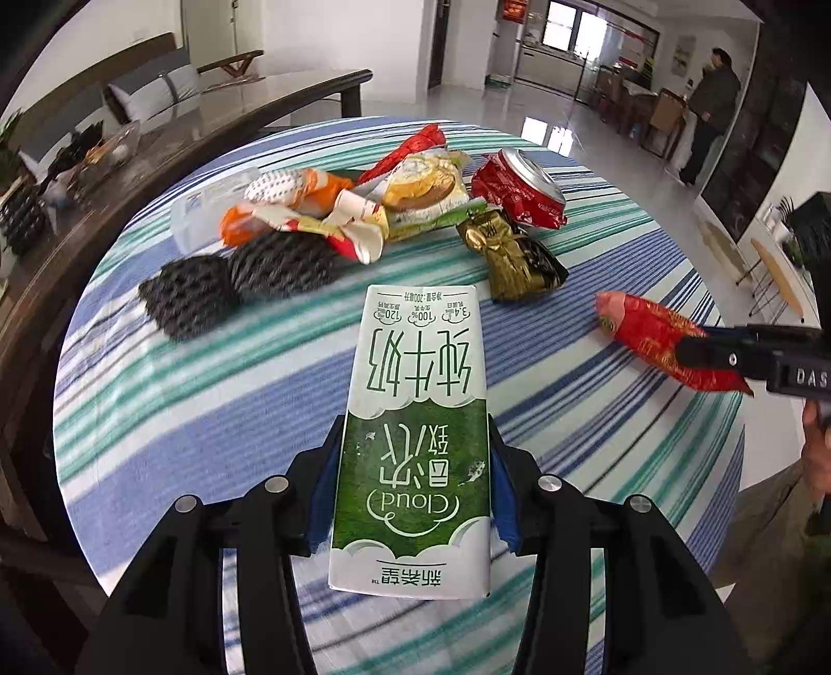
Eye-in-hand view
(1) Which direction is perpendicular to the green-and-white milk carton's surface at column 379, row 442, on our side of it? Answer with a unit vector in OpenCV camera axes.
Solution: [-0.03, -0.58, -0.82]
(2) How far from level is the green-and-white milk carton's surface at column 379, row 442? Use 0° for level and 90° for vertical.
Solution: 6°
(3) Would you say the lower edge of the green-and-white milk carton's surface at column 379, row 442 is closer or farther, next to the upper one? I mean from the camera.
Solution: closer
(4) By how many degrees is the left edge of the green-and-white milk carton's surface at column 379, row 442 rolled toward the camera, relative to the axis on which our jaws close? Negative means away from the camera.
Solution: -2
